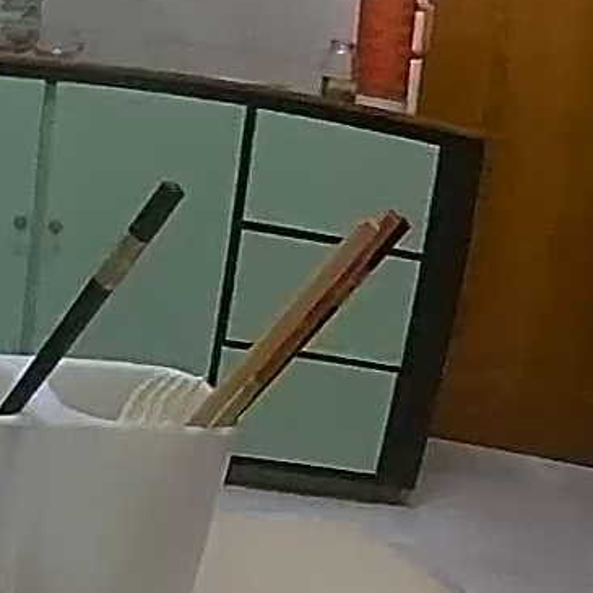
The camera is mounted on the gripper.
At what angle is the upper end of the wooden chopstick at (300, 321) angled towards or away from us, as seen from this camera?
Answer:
6 degrees towards.
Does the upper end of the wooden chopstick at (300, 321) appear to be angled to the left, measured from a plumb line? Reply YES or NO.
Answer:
NO
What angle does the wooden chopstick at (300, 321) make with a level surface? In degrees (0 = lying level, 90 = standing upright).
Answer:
59 degrees.
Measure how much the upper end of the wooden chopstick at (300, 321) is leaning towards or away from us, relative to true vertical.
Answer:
4 degrees away.
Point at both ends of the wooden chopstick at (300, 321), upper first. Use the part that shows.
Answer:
(396, 210) and (202, 431)
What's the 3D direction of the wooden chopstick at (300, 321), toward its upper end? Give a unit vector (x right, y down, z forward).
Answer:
(0.66, -0.74, -0.09)
